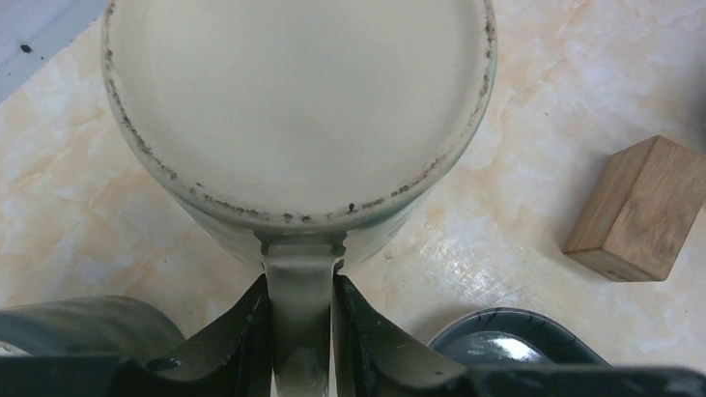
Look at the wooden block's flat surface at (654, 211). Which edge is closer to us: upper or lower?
lower
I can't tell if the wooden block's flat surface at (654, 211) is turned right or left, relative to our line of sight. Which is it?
right
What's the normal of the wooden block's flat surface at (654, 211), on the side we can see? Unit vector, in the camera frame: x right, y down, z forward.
x=0.10, y=-0.20, z=-0.98
